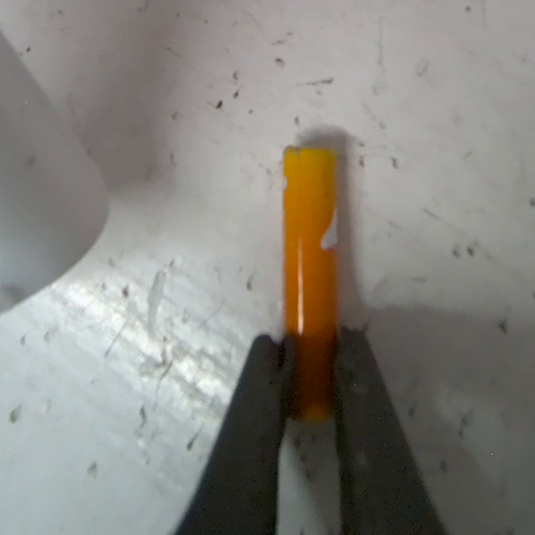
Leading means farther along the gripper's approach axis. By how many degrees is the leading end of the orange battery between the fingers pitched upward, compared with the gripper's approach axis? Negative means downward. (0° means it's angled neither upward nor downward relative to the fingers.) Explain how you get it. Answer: Ends: upper <309, 147>; lower <313, 421>
Axis, lower to upper (right, down, forward): (-0.01, -0.98, -0.19)
Fingers: (0.05, -0.73, 0.68)
Result: 54
